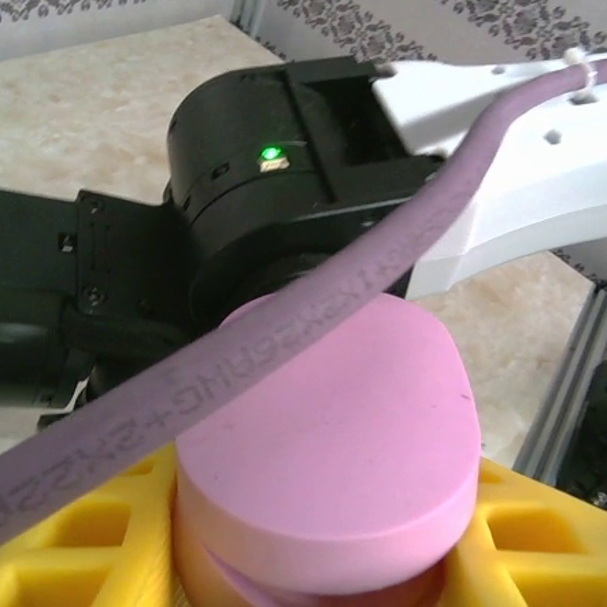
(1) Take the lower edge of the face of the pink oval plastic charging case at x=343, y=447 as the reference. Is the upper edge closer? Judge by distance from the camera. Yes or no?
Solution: No.
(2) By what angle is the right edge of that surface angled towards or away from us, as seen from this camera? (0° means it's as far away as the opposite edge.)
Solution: Away by 4 degrees.
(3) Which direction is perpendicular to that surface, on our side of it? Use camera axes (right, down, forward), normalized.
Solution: x=0.01, y=-0.76, z=-0.65
